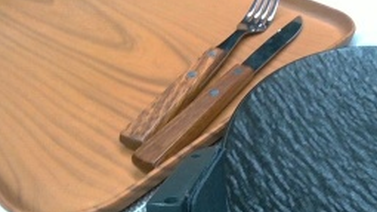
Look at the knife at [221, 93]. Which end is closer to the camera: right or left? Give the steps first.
Ends: right [302, 18]; left [140, 169]
Axis, left to right (right, down, forward): x=0.58, y=-0.53, z=0.62
Result: Left.
